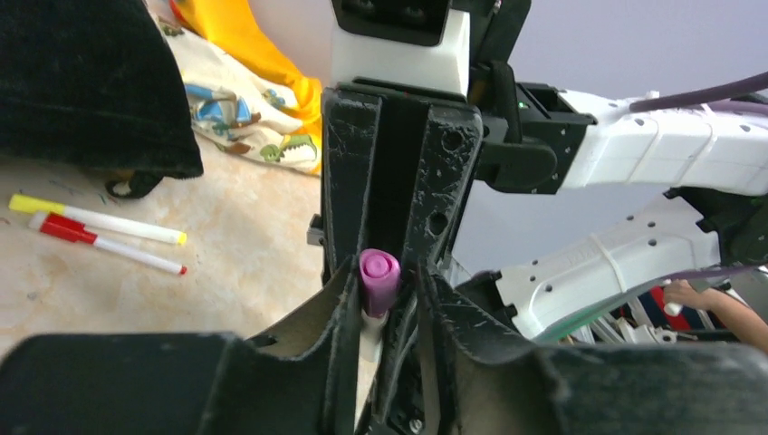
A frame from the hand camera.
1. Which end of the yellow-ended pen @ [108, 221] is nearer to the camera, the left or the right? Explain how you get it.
Ends: right [186, 240]; left [11, 198]
Axis, left to right (right, down, forward): x=0.67, y=0.28, z=0.68
Result: The left end.
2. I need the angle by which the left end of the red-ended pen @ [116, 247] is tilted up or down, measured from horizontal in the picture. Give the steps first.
Ends: left [32, 217]; right [185, 272]
Result: Up by 20 degrees.
